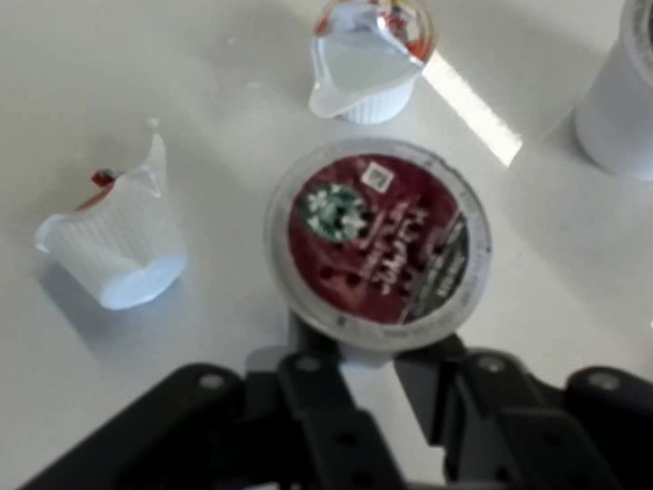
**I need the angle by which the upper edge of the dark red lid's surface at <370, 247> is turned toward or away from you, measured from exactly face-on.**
away by 16 degrees

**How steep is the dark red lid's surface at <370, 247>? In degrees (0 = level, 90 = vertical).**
4 degrees

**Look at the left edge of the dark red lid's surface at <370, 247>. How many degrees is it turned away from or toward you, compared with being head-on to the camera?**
toward by 7 degrees

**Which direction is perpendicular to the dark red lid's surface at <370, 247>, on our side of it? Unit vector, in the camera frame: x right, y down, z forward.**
(0.06, -0.28, -0.96)

